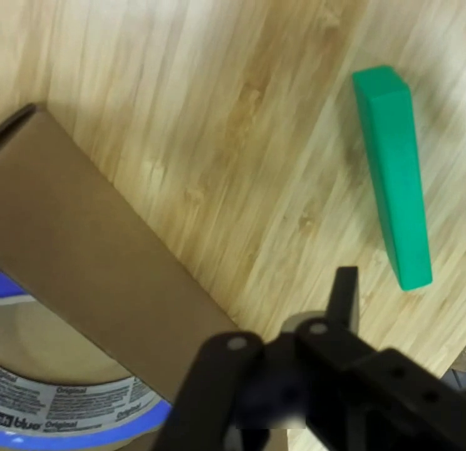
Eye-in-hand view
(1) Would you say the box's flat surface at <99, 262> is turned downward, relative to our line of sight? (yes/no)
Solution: No.
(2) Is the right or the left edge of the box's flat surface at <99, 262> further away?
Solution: Right.
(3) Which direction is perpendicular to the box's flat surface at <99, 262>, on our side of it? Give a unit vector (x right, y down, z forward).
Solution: (0.87, -0.30, -0.39)
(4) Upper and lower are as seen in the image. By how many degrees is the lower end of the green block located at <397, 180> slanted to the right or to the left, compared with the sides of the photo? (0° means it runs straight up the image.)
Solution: 9° right.
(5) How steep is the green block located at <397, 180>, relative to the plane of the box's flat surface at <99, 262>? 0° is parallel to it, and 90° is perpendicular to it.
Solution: 9°.
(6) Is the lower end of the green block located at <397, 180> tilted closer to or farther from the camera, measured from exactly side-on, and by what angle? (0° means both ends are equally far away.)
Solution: 34° farther.
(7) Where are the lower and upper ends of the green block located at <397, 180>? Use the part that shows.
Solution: <415, 288> and <379, 66>
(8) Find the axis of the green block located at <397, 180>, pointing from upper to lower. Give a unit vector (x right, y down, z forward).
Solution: (0.34, 0.78, 0.53)
